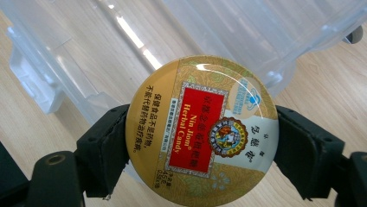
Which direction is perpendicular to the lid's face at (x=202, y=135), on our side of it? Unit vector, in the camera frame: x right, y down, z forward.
[-0.01, 0.02, -1.00]
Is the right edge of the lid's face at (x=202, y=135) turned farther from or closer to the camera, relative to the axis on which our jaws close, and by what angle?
1 degree closer to the camera
